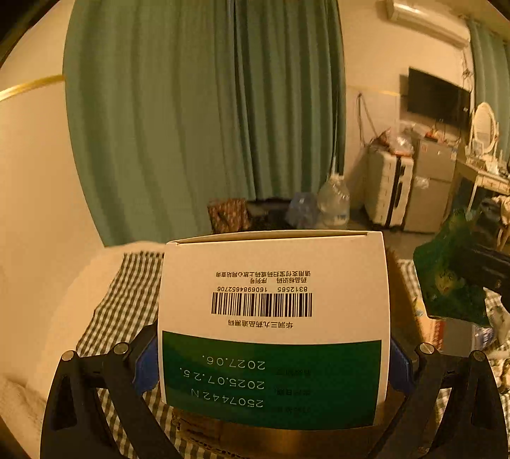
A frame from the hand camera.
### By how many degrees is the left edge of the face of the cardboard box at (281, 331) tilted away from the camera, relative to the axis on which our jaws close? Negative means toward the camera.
10

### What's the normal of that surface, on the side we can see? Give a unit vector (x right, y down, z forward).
[-0.24, -0.34, -0.91]

